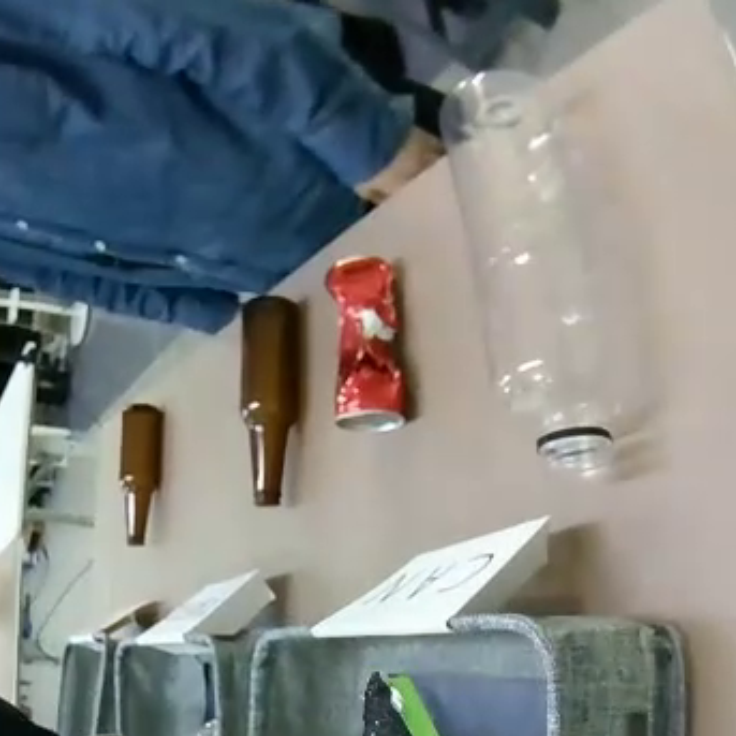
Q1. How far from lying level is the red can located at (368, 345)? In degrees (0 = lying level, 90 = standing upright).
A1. 3 degrees

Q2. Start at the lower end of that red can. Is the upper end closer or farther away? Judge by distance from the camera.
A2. Farther away

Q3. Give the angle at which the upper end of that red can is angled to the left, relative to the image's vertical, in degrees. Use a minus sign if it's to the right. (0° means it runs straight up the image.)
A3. 3

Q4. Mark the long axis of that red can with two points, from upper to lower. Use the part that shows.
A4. (363, 259) and (372, 430)

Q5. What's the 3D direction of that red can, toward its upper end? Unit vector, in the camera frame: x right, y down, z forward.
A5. (-0.03, -0.90, 0.44)

